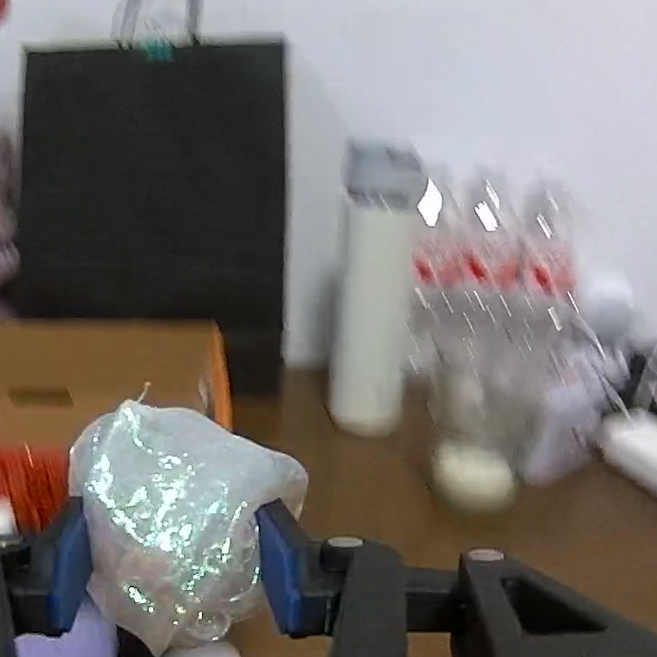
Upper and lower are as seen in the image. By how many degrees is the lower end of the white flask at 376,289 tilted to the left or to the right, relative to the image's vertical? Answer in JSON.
{"direction": "left", "degrees": 5}
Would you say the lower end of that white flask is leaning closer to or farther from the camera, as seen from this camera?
farther
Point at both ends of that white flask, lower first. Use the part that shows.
361,436 and 385,142
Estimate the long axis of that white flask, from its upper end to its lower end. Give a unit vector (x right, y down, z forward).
x=-0.07, y=0.96, z=0.27
